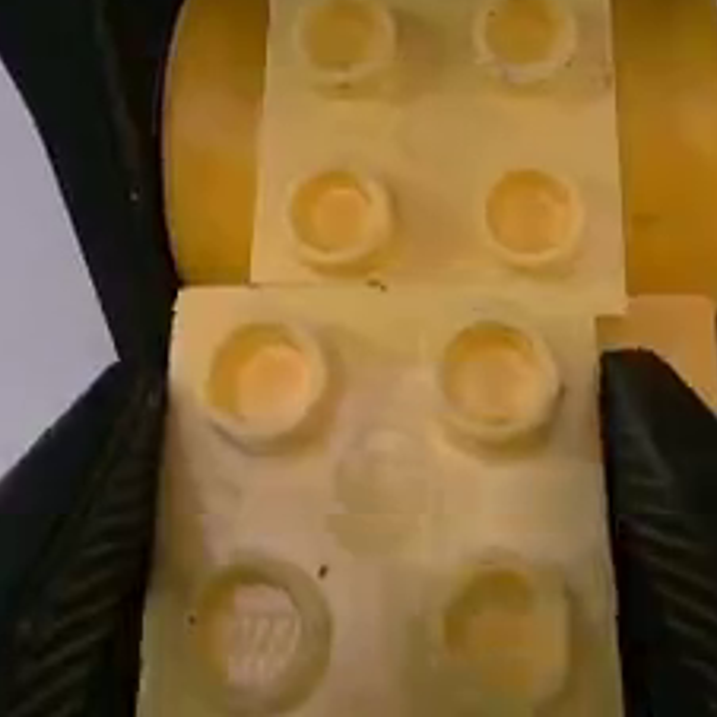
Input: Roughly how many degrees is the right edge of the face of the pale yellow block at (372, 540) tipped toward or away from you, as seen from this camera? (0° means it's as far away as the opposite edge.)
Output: 4° toward.
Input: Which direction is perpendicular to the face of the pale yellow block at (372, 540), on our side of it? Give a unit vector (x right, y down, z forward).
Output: (-0.08, -0.17, -0.98)
